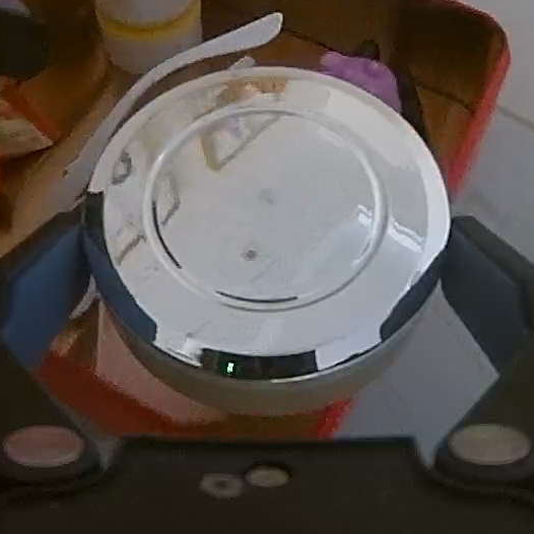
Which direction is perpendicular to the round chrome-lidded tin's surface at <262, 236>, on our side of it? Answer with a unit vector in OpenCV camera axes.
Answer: (0.02, -0.43, -0.90)
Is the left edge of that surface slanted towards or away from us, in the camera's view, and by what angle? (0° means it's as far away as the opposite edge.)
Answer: 1 degree towards
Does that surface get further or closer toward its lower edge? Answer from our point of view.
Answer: closer
